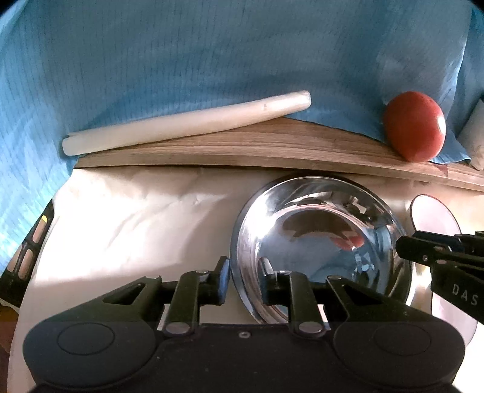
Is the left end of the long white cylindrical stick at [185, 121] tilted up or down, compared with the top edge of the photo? Down
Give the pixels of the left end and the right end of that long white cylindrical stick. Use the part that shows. [64, 153] and [311, 108]
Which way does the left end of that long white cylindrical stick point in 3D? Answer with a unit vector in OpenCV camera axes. [-0.98, 0.17, -0.13]
